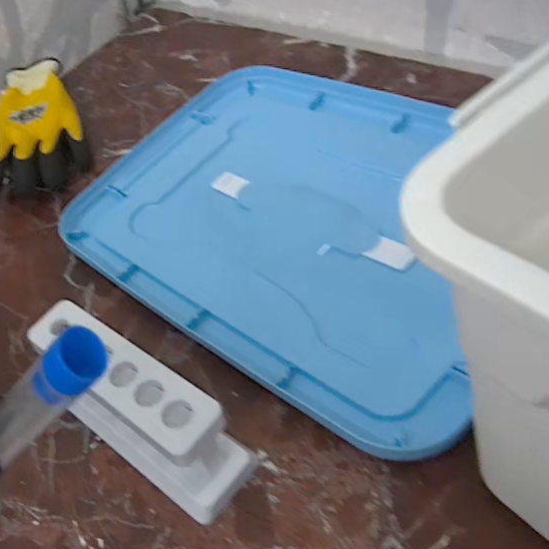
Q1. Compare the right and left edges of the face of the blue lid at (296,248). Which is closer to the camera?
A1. the right edge

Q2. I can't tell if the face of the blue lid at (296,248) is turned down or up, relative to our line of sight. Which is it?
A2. up

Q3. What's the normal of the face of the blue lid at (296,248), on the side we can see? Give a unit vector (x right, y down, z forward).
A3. x=-0.15, y=-0.68, z=-0.71

